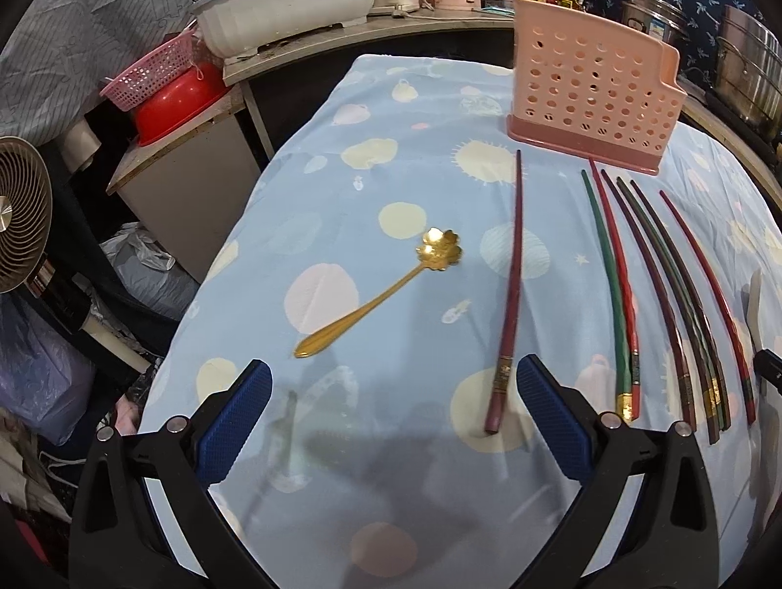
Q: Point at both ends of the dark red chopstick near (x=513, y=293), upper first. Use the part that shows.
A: (x=518, y=150) and (x=489, y=434)
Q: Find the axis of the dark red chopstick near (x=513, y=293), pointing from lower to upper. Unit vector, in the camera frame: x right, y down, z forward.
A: x=0.31, y=-0.82, z=0.47
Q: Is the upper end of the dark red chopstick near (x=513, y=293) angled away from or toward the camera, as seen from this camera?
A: away
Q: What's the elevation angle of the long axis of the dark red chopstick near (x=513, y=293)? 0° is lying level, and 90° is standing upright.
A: 1°
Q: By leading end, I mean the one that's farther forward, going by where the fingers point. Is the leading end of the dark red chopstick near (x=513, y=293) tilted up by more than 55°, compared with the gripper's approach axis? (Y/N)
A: N
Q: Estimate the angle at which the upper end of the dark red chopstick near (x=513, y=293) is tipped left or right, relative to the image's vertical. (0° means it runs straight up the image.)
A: 6° right
